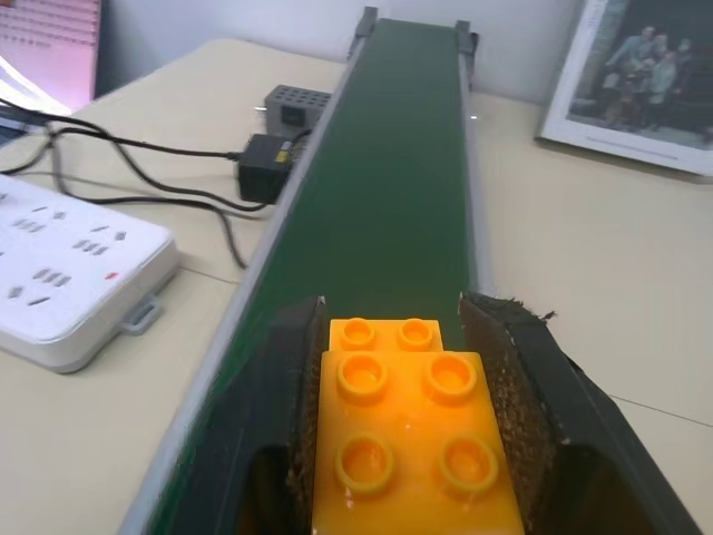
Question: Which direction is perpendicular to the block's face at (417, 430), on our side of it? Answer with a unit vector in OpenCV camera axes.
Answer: (-0.02, -0.72, -0.69)

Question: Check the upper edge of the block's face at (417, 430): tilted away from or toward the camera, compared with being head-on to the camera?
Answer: away

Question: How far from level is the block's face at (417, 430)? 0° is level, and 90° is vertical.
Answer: 8 degrees

